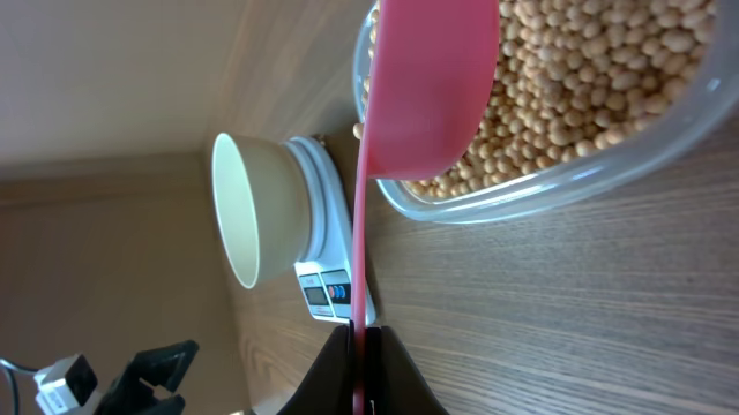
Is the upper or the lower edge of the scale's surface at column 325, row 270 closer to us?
Upper

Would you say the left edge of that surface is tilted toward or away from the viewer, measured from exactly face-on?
Away

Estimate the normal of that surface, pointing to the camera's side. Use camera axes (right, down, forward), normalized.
x=-0.79, y=0.28, z=-0.54

